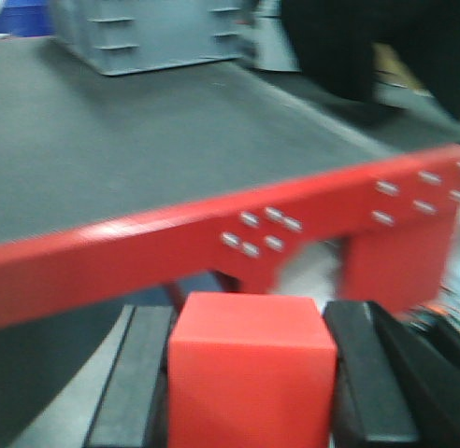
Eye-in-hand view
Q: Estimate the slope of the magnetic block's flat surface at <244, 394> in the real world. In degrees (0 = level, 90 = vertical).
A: 71 degrees
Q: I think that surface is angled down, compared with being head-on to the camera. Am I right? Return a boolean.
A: true
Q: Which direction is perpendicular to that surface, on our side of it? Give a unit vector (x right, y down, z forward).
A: x=-0.02, y=0.24, z=-0.97
